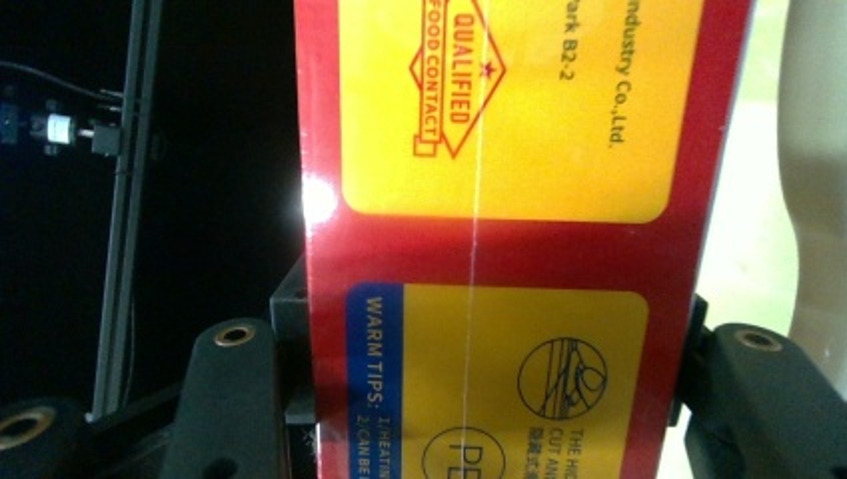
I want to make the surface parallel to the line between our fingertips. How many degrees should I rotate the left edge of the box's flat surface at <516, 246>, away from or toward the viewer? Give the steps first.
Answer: Normal (right, down, forward): (-0.05, 0.26, -0.96)
Line between the fingertips: (1.00, 0.01, 0.01)
Result: Turn it 3° toward the viewer
